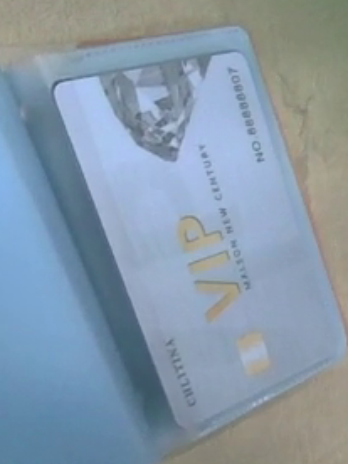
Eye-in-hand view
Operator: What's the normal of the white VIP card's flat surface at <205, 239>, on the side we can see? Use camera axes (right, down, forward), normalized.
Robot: [0.45, -0.14, -0.88]
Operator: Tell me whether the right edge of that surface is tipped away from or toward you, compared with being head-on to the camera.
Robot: away
